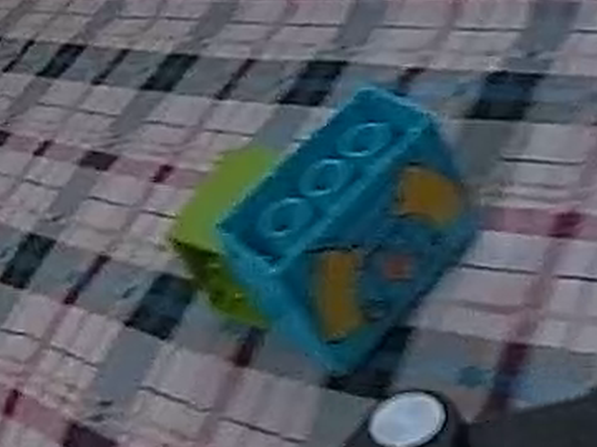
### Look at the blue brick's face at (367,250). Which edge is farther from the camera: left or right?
The right edge.

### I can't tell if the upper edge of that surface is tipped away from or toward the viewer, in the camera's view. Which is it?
Toward.

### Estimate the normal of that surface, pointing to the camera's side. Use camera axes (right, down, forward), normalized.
(0.55, 0.30, -0.78)

